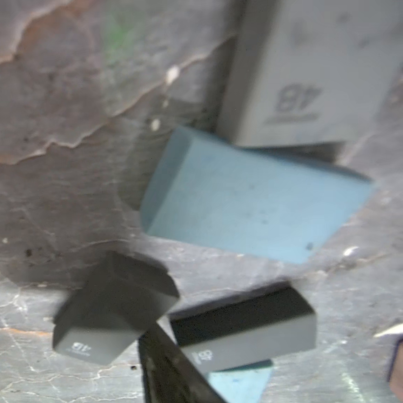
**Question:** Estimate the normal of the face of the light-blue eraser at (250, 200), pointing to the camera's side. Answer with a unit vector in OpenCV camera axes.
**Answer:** [0.41, 0.54, -0.73]

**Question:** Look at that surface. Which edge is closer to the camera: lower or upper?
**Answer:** The upper edge.

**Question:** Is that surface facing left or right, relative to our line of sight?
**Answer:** Right.

